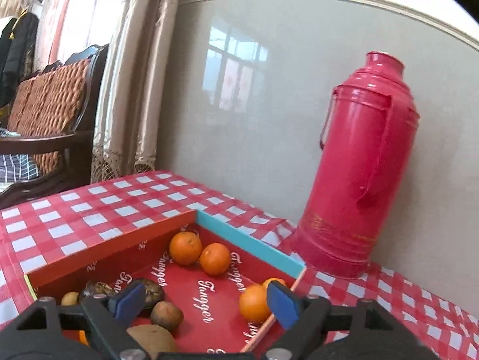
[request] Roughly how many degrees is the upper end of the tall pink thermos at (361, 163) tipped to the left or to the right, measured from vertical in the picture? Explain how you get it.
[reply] Ends: upper (378, 51); lower (324, 273)
Result: Right by 14°.
